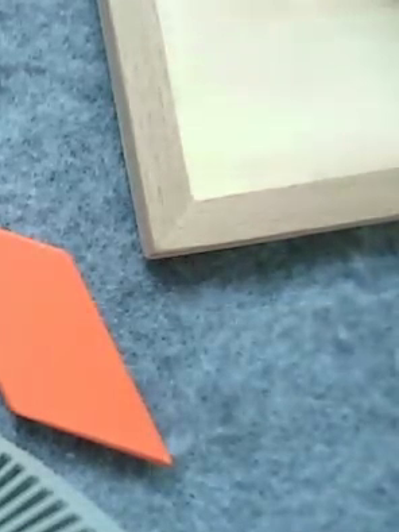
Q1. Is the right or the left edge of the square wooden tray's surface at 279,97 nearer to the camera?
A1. Left.

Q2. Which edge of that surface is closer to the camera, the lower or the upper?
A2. Lower.

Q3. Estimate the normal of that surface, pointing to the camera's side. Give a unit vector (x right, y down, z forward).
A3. (0.32, -0.14, -0.94)

